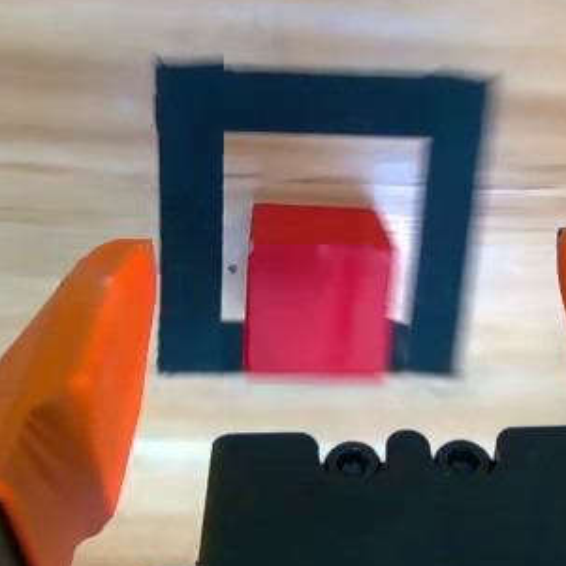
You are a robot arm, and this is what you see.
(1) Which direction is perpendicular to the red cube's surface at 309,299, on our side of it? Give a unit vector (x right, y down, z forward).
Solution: x=0.04, y=0.45, z=-0.89
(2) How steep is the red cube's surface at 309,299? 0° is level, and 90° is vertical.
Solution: 5 deg
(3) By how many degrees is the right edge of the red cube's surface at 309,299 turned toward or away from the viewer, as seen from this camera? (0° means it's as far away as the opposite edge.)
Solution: 5 deg away
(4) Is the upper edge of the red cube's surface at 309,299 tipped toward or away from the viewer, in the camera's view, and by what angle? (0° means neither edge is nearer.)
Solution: 28 deg toward
